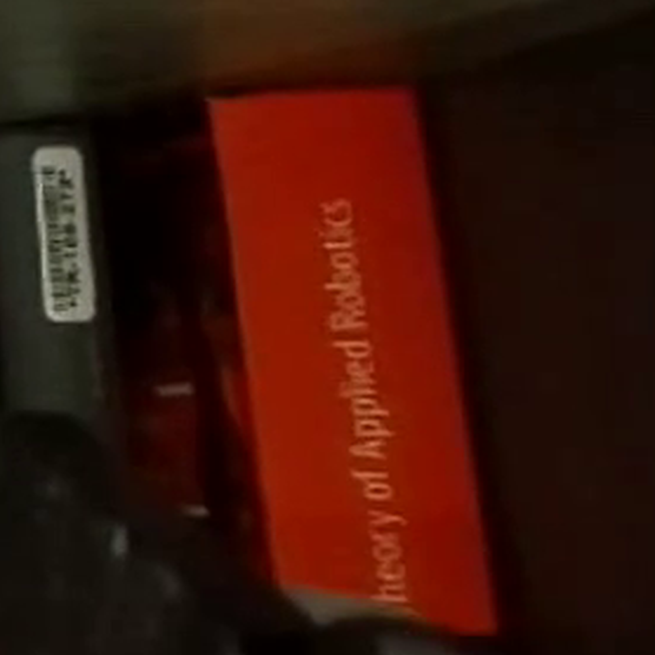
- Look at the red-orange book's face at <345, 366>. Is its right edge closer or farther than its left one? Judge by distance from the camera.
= Farther.
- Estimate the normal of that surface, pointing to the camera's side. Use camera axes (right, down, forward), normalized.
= [0.52, -0.10, -0.85]
